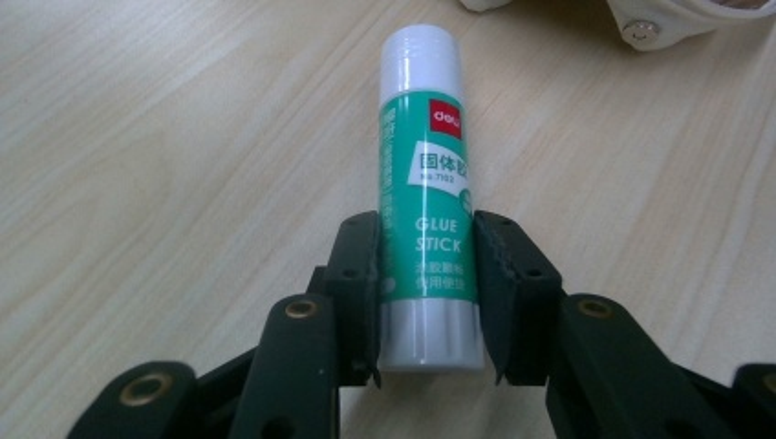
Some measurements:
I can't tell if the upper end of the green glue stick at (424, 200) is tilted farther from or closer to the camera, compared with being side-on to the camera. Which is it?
farther
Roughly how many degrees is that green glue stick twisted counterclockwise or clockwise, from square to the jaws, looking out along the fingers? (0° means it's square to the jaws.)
0°
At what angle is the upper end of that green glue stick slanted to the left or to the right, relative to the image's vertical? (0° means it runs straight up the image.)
left by 2°
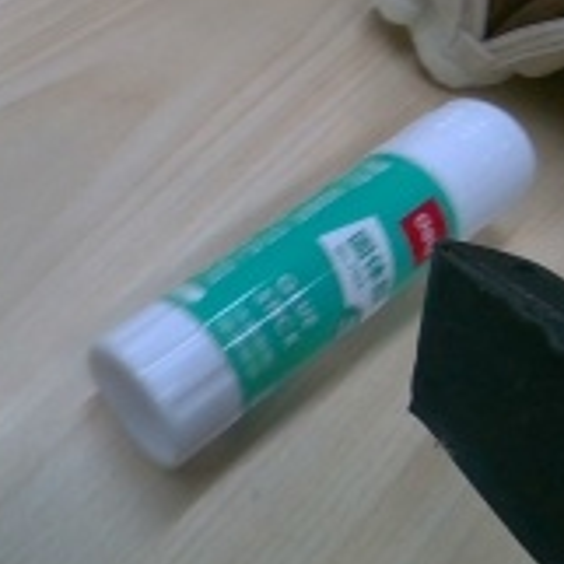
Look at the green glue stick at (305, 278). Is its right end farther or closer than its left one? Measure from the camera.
farther
